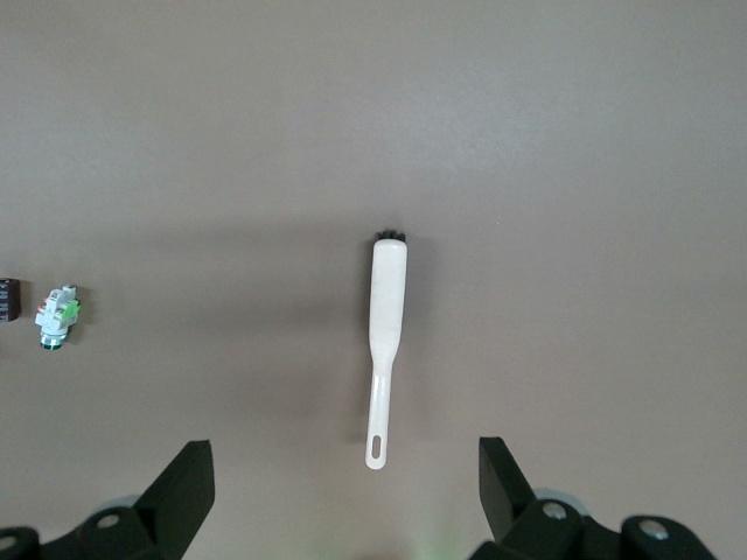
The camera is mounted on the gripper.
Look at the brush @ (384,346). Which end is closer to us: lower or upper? The upper end
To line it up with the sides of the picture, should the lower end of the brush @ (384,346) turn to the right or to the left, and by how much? Turn it to the right by 4 deg
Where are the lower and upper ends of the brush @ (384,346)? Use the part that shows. (374,469) and (392,230)
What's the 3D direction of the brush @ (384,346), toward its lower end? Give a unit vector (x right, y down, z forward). (-0.07, 0.97, 0.22)
